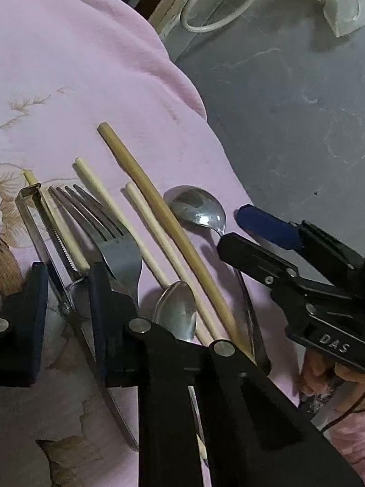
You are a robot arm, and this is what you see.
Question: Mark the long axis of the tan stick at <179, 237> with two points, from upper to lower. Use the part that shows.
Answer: <100, 124> and <246, 355>

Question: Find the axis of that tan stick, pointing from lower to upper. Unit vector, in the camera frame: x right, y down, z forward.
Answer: [-0.55, -0.83, -0.03]

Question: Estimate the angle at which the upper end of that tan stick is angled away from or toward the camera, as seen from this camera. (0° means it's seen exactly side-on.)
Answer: 1° toward

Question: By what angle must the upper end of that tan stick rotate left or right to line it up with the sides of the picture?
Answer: turn it 32° right

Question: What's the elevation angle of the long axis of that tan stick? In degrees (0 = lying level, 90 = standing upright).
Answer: 4°

